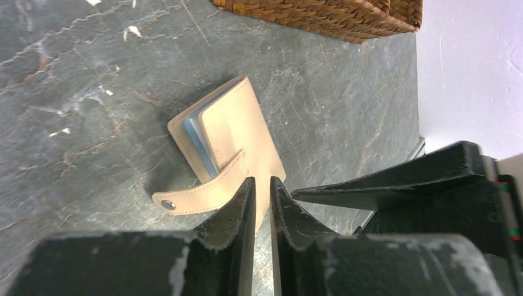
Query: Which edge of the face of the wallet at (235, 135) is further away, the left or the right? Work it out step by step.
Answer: Normal (right, down, forward): x=0.84, y=0.01, z=-0.53
Result: right
